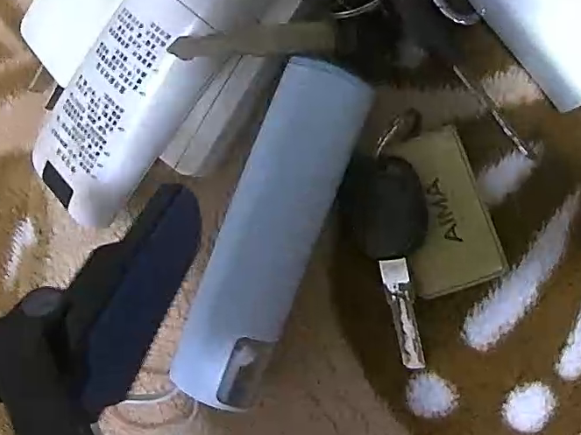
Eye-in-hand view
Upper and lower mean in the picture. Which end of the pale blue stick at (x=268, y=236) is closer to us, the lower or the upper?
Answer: Upper
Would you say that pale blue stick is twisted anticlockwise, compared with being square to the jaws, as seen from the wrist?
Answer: No
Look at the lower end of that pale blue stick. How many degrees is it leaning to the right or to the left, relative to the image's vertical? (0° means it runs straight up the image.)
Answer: 22° left
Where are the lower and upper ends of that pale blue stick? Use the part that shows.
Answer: (x=202, y=404) and (x=339, y=65)
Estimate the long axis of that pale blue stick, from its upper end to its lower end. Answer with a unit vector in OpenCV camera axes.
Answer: (-0.38, 0.92, 0.12)
